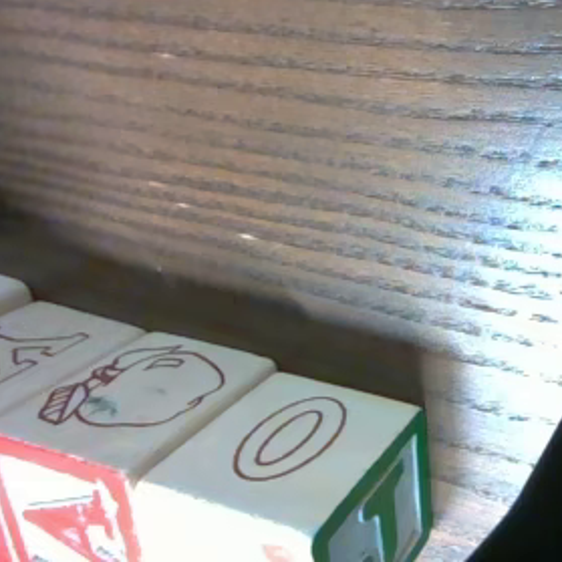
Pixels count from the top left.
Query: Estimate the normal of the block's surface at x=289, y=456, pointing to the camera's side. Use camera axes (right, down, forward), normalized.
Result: (-0.12, -0.88, -0.46)
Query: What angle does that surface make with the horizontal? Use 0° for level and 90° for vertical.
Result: 89 deg
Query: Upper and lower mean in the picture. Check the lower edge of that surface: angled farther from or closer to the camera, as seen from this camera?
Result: closer
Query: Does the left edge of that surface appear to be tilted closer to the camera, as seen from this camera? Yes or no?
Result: no
